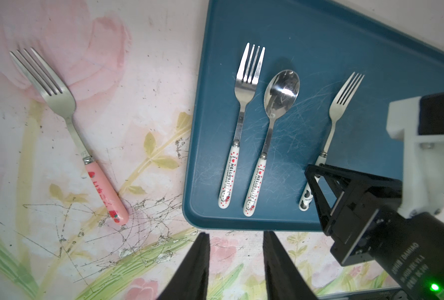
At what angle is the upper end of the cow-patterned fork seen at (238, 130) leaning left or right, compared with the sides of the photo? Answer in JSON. {"direction": "right", "degrees": 11}
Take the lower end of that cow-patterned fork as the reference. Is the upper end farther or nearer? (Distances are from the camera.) Nearer
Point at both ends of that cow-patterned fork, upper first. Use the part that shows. (255, 44) and (222, 208)
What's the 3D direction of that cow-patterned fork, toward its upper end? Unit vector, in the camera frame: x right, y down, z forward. [0.18, -0.94, -0.29]
